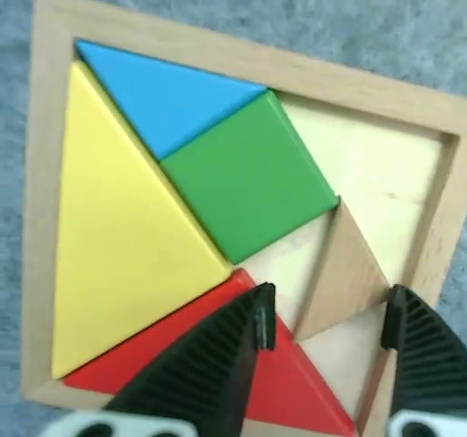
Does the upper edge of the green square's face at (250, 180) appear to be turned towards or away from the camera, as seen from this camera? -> towards the camera
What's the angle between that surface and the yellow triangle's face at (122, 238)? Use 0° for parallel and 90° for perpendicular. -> 1 deg
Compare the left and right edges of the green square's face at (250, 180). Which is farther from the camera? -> the left edge
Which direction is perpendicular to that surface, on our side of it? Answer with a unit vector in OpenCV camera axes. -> x=-0.20, y=0.27, z=-0.94
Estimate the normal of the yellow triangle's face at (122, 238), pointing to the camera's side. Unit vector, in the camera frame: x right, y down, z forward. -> x=-0.20, y=0.26, z=-0.95
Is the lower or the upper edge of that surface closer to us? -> the upper edge
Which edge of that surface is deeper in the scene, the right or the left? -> the left edge
